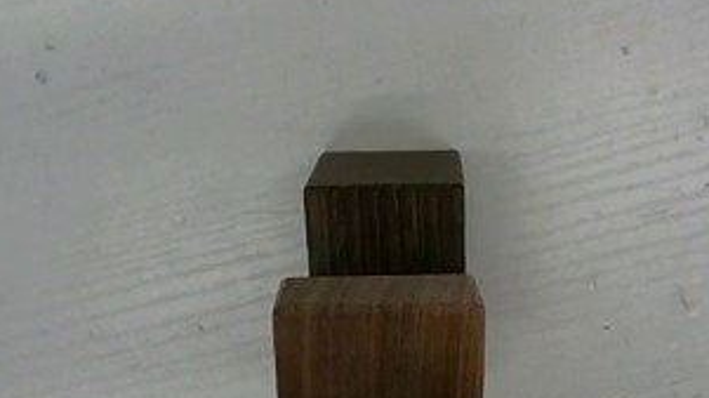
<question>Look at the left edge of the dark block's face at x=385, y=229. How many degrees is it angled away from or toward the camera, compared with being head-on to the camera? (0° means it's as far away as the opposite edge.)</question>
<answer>3 deg away from the camera</answer>
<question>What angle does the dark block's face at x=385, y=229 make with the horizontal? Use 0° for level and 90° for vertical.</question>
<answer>3 deg</answer>
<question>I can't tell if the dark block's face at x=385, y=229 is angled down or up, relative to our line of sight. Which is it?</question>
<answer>down</answer>
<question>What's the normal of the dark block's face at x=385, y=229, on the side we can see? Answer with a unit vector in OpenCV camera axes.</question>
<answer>(-0.09, 0.19, -0.98)</answer>
